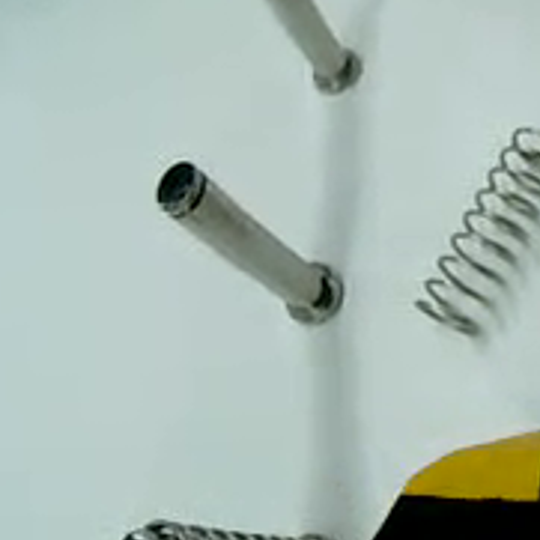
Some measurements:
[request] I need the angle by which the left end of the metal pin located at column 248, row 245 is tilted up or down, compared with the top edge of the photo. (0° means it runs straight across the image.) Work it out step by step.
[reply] Ends: left column 163, row 174; right column 336, row 311
Result: 38 degrees up.
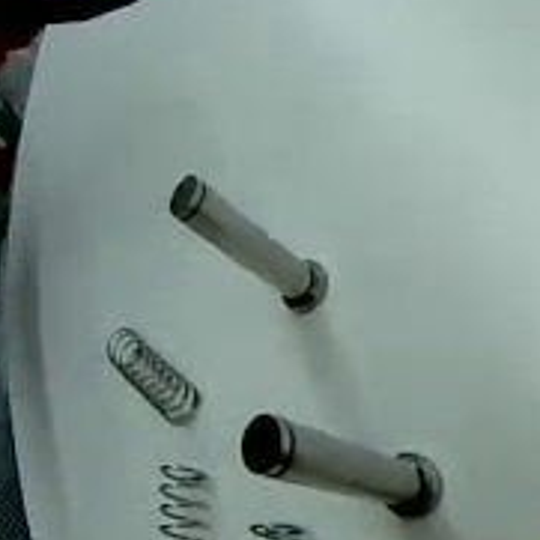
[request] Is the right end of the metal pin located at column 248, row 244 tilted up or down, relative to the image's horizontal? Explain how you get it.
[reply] Ends: right column 323, row 298; left column 176, row 188
Result: Down.
